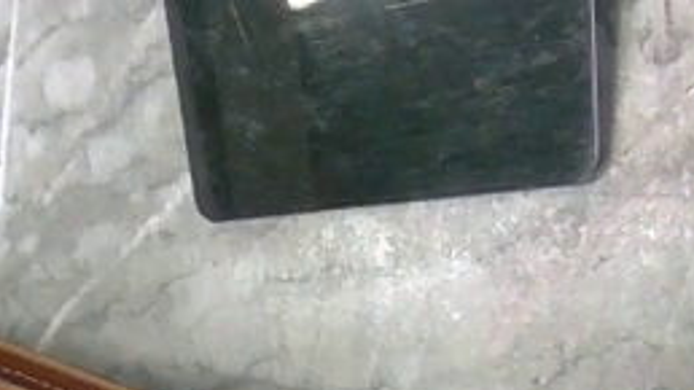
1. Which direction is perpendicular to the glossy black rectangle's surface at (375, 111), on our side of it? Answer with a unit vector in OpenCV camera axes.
x=-0.56, y=0.10, z=-0.83
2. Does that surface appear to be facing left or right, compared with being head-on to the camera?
Left.
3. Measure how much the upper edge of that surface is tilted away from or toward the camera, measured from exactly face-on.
Toward the camera by 3°.
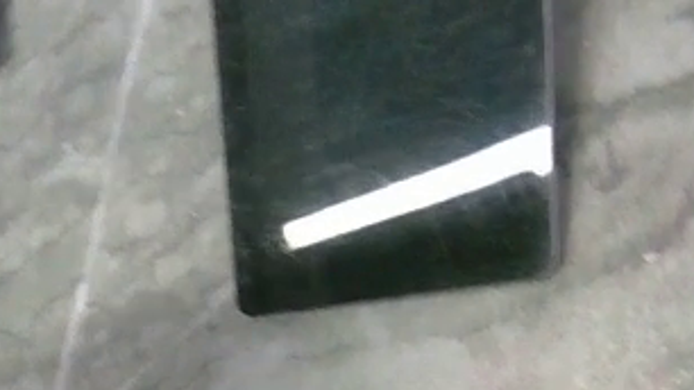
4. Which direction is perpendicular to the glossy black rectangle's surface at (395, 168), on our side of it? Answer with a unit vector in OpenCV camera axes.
x=-0.55, y=-0.09, z=-0.83
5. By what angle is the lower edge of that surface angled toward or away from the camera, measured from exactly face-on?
Toward the camera by 7°.
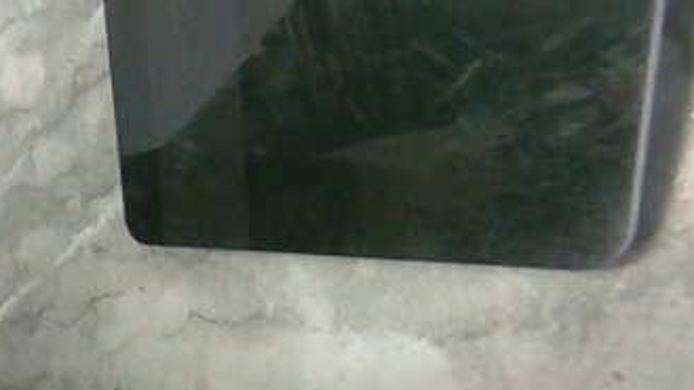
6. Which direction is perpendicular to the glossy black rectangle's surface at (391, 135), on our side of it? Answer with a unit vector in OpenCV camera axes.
x=-0.60, y=0.10, z=-0.79
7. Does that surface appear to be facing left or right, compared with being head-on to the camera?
Left.
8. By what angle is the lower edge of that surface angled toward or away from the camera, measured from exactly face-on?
Away from the camera by 5°.
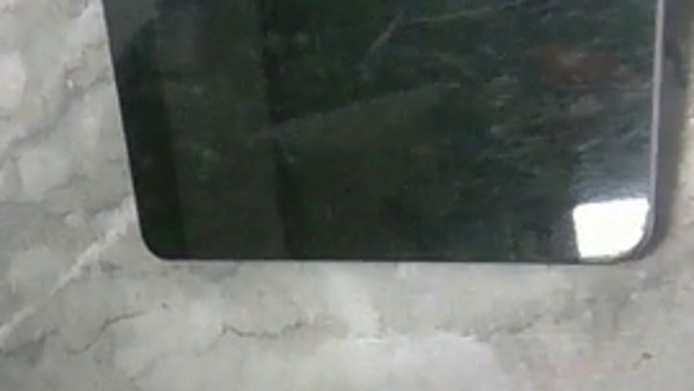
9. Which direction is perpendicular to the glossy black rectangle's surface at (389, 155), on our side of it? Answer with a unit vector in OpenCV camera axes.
x=-0.53, y=0.17, z=-0.83
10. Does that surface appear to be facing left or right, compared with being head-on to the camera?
Left.
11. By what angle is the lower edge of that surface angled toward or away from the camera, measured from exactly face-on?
Away from the camera by 10°.
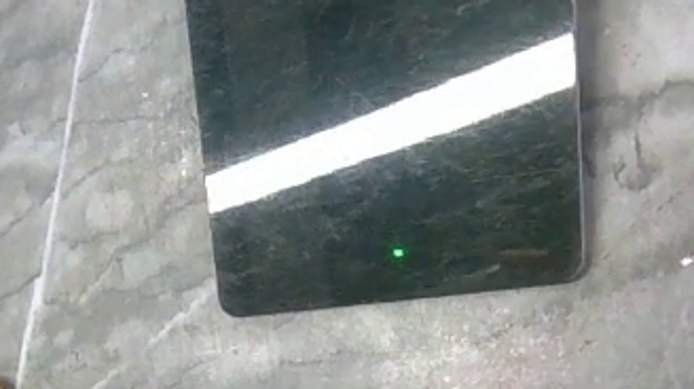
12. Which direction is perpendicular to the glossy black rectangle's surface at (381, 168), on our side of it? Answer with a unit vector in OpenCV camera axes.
x=-0.43, y=-0.06, z=-0.90
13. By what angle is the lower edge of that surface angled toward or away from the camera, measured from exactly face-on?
Toward the camera by 5°.
